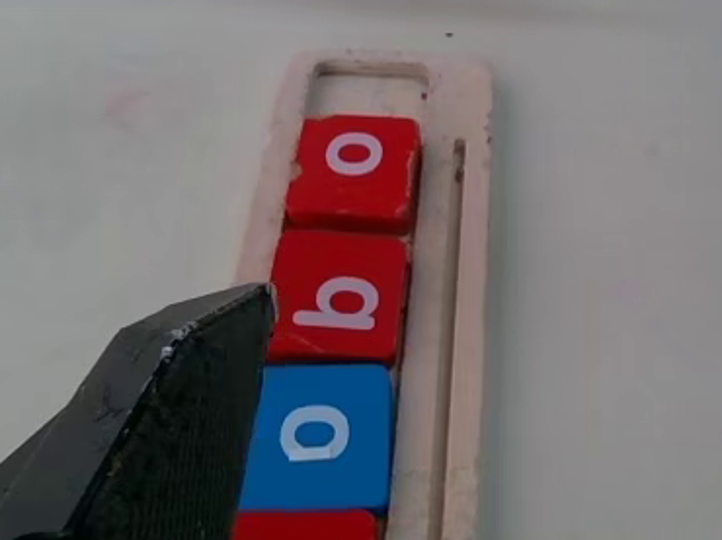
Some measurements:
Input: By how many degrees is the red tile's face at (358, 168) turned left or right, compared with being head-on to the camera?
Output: Left by 8°
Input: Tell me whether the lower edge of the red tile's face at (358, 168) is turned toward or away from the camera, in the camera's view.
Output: Toward
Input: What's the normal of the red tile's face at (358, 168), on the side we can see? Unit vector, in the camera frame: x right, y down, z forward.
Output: [-0.11, -0.47, -0.88]
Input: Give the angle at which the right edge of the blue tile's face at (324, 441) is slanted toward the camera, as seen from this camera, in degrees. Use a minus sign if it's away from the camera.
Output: 7
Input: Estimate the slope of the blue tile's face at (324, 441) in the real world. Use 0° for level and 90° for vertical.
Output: 1°
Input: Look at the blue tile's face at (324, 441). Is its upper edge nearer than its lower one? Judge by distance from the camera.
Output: No
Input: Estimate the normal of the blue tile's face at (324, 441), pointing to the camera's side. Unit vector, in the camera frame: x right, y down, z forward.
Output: [-0.07, -0.51, -0.85]
